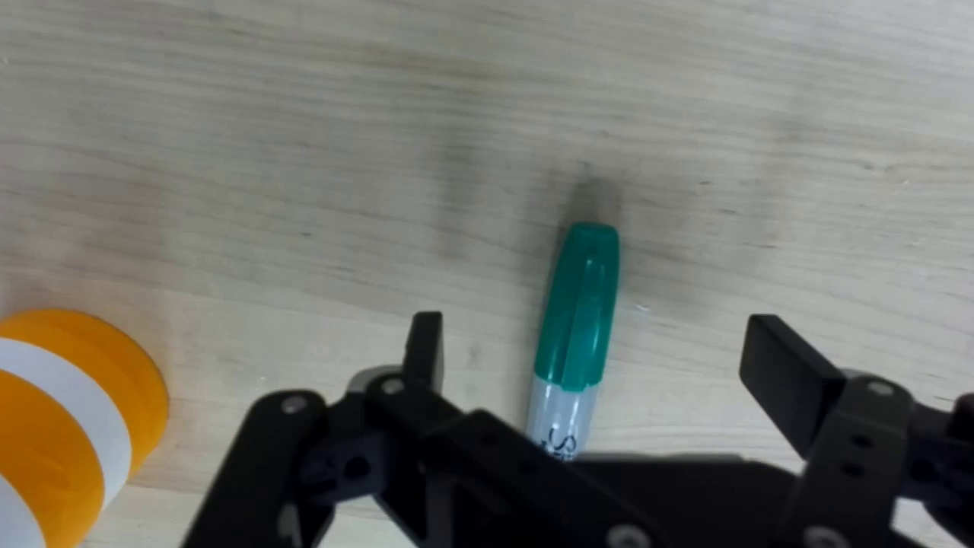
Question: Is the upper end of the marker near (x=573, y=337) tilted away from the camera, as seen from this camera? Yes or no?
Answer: No.

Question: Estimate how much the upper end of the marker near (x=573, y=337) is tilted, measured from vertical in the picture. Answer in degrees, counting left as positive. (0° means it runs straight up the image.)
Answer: -10

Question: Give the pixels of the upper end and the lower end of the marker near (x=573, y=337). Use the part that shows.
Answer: (x=593, y=221) and (x=553, y=456)

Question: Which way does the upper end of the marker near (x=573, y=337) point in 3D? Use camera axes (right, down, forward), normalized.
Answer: (0.10, -0.93, -0.34)

